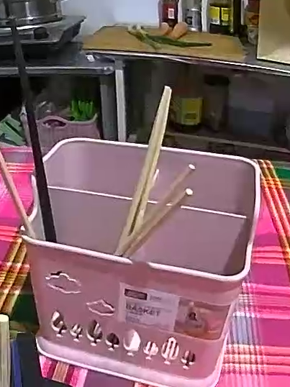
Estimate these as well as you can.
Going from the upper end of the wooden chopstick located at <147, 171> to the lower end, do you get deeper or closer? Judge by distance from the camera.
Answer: deeper
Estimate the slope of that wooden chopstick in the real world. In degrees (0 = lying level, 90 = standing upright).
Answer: 71 degrees
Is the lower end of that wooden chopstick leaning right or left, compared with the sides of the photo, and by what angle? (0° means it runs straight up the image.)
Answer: 16 degrees left
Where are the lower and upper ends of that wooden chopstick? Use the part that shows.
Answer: <120, 256> and <169, 86>
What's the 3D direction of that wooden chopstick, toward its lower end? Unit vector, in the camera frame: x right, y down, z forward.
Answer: [-0.29, 0.90, 0.32]
